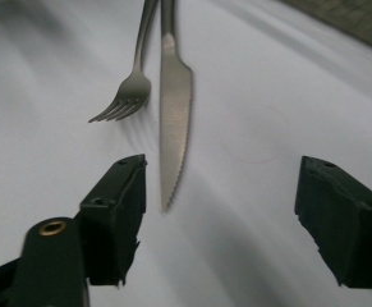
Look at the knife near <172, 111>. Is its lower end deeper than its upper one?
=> no
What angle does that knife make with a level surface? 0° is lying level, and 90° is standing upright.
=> 1°
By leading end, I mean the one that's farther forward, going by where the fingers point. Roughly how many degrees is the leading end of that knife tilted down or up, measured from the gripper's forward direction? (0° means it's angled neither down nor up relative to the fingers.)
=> 45° up
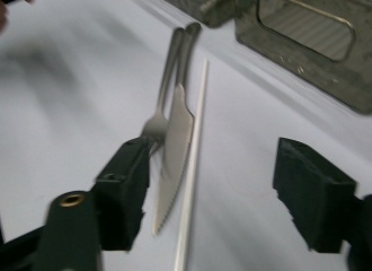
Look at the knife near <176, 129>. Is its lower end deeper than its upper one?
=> no
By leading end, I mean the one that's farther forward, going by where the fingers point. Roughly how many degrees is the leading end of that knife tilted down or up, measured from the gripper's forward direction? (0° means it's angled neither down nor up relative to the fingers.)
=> 40° up
